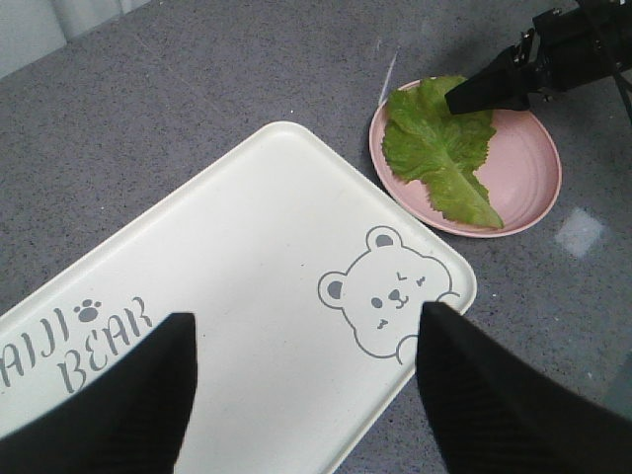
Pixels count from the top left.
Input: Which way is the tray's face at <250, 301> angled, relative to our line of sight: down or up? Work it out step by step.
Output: Normal (right, down, forward): (0.12, -0.44, -0.89)
Result: up
